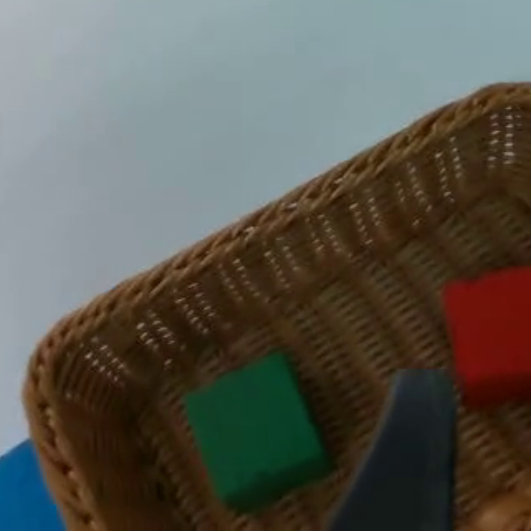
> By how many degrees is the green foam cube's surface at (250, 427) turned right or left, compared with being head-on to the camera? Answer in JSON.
{"direction": "left", "degrees": 11}
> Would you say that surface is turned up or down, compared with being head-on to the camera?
up
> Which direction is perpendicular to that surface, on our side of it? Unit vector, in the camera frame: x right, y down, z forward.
(-0.18, -0.36, -0.92)
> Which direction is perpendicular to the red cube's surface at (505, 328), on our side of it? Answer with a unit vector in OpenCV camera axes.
(-0.20, -0.35, -0.92)
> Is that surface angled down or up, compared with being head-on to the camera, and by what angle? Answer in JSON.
{"direction": "up", "degrees": 17}
